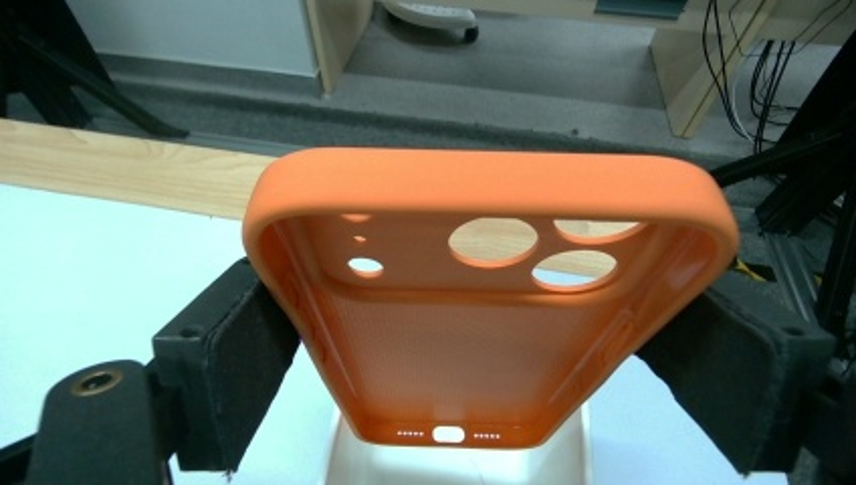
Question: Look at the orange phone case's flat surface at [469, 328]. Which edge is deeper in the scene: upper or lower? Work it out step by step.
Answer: Normal (right, down, forward): [-0.05, 0.77, -0.64]
Result: Lower

